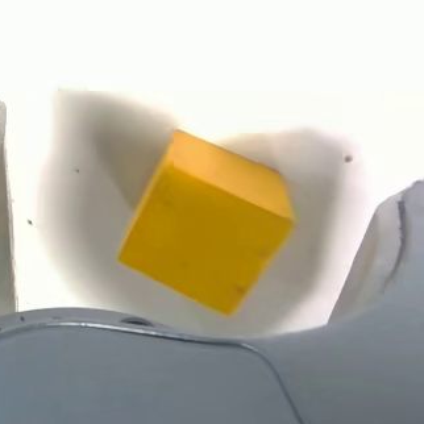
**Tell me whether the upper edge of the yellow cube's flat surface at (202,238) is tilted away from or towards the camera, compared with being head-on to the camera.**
Towards

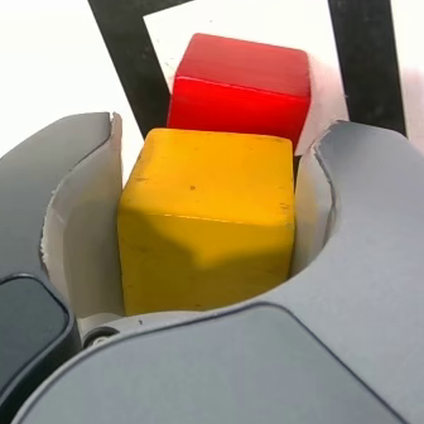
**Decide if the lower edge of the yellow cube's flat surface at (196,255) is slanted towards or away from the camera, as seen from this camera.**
Away

